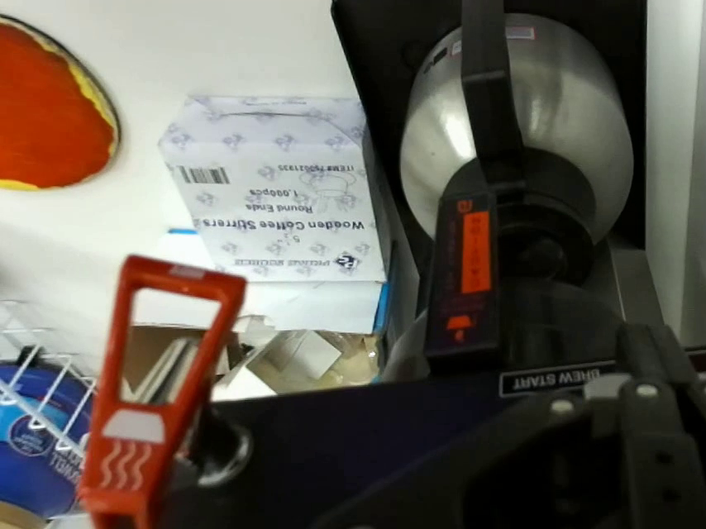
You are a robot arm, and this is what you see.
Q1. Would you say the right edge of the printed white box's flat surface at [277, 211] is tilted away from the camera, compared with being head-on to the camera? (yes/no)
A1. No.

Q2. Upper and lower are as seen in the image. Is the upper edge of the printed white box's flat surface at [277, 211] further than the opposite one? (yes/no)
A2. No.

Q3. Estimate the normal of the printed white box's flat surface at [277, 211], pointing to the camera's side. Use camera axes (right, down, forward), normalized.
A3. [-0.15, 0.71, -0.69]

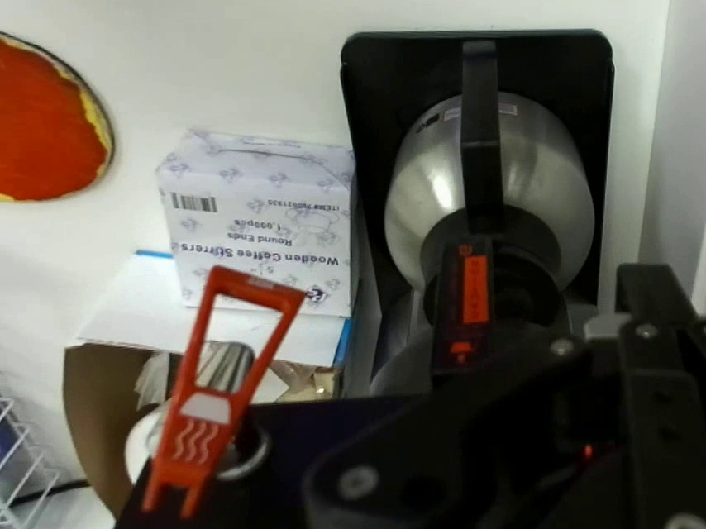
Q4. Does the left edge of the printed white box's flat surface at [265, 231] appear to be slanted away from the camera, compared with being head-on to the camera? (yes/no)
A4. Yes.

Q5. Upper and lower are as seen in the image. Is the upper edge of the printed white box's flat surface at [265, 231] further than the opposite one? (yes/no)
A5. No.

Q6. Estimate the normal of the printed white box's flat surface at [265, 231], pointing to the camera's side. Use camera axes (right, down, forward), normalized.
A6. [-0.15, 0.65, -0.75]

